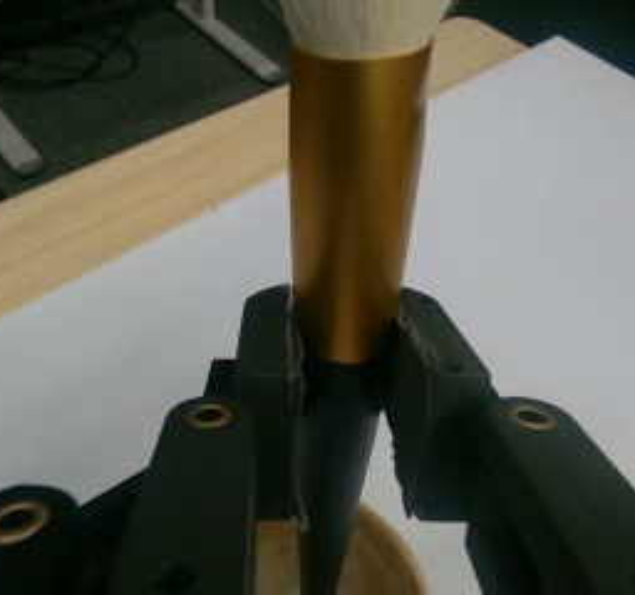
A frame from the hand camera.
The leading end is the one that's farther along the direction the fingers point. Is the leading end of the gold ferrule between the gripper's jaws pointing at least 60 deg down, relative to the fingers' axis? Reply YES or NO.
YES
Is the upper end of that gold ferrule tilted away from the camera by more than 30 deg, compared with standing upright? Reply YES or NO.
NO
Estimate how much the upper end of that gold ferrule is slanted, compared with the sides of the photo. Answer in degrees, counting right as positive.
6
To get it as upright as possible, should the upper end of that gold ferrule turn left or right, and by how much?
Turn it right by 10 deg.
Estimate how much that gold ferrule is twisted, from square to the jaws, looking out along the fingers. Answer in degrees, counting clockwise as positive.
2
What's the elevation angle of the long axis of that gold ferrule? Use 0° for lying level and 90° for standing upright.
68 deg.
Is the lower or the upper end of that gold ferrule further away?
Lower.
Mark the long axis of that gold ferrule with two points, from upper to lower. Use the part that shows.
(370, 45) and (336, 361)
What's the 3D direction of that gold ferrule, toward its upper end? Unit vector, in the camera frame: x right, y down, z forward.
x=0.07, y=-0.84, z=-0.53
